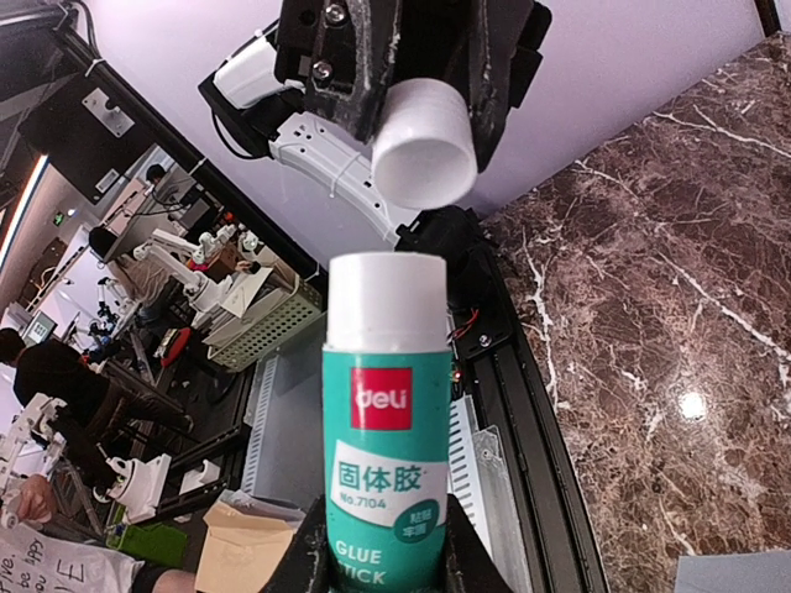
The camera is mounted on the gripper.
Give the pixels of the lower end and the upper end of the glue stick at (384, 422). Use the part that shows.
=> (379, 592) and (389, 252)
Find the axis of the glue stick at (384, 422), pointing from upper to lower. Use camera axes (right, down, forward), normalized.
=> [-0.02, 1.00, -0.10]
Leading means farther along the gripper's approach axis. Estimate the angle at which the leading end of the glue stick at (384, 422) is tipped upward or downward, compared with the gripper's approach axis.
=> Upward by 59°.
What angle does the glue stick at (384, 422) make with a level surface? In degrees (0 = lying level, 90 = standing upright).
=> 33°.
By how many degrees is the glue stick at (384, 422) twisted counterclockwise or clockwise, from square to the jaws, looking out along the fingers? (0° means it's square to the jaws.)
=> Clockwise by 2°.
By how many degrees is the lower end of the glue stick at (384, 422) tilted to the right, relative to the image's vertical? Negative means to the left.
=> -2
